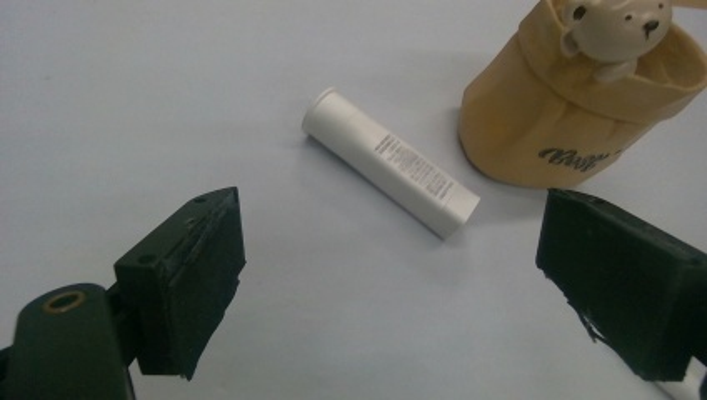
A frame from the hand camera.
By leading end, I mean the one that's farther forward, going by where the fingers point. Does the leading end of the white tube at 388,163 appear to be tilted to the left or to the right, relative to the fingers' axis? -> To the left
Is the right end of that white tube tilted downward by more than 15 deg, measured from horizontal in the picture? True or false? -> True
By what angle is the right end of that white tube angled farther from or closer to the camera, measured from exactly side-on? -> Closer to the camera by 6 deg
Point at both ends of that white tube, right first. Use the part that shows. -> 464,223 and 313,103
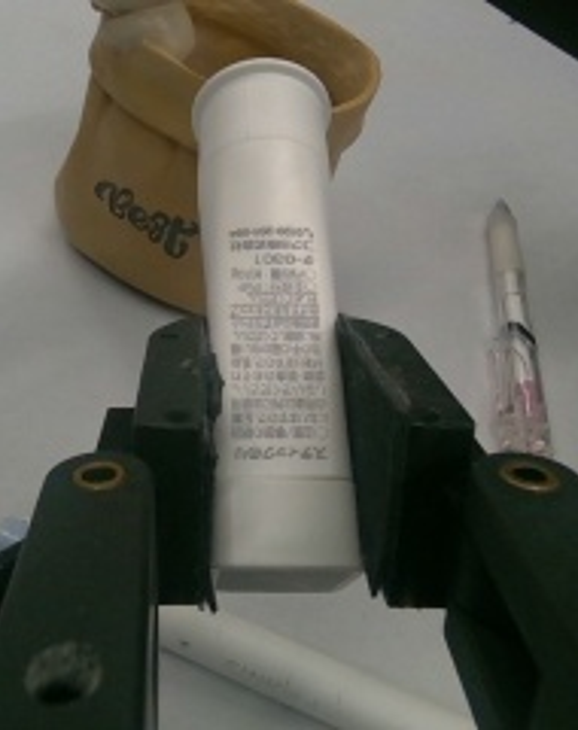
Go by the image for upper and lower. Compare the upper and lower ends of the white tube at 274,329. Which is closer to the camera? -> The lower end
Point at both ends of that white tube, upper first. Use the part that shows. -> 255,59 and 292,589
